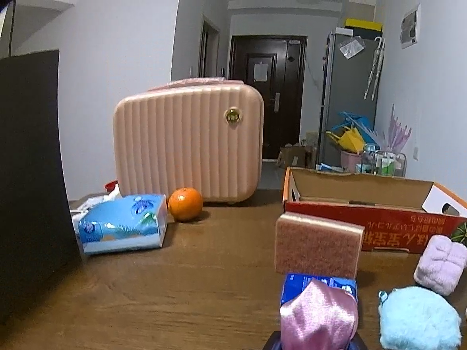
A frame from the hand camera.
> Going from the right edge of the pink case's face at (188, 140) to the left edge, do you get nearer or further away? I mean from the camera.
further away
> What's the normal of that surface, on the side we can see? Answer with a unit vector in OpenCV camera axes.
x=-0.15, y=0.23, z=-0.96
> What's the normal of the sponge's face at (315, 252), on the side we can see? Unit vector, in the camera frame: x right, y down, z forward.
x=-0.52, y=0.15, z=-0.84
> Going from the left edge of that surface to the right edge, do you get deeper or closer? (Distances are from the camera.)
closer
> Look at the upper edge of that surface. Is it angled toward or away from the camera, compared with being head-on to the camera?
toward
